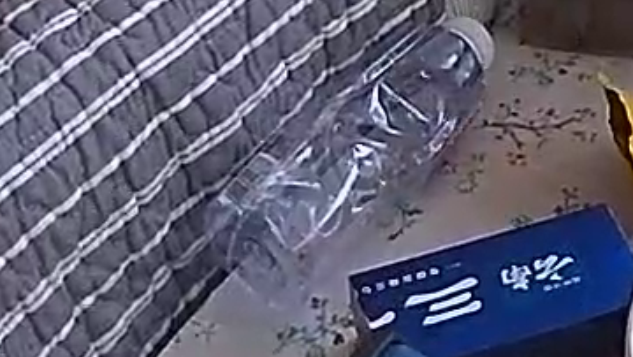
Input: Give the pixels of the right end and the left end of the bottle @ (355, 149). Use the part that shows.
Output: (490, 37) and (225, 264)
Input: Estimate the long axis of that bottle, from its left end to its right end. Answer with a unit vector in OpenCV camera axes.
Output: [0.65, -0.54, 0.53]
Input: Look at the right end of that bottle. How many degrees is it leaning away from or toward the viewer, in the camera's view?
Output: 36 degrees away from the viewer
